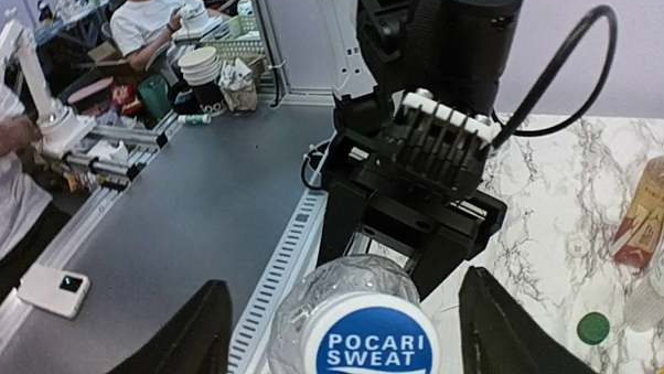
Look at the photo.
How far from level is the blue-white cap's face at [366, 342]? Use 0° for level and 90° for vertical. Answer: 32°.
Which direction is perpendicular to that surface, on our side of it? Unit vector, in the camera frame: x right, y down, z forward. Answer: [0.06, -0.26, -0.97]
